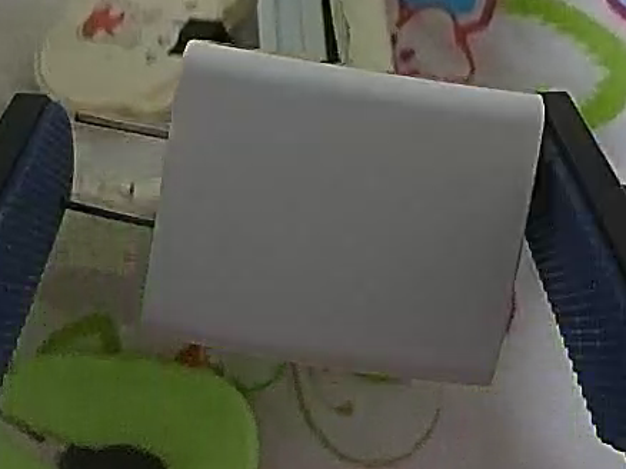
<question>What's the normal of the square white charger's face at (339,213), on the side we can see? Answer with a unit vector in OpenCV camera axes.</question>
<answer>[-0.06, 0.17, -0.98]</answer>
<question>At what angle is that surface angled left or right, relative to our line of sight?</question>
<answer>2 degrees left</answer>
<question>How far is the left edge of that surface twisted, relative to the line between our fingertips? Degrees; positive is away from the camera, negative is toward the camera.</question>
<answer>5</answer>
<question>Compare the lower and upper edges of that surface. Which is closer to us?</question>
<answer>The upper edge</answer>
